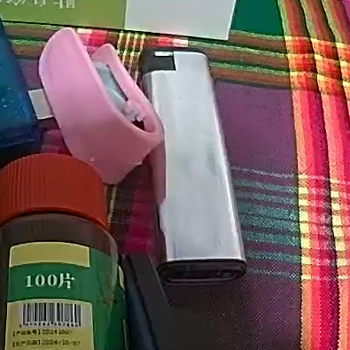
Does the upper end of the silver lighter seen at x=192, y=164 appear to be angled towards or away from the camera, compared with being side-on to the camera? away
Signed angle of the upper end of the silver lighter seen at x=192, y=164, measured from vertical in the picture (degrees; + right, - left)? -6
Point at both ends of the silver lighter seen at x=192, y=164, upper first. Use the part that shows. x=176, y=45 and x=202, y=284
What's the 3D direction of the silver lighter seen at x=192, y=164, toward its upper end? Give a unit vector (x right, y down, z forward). (-0.07, -0.81, 0.59)
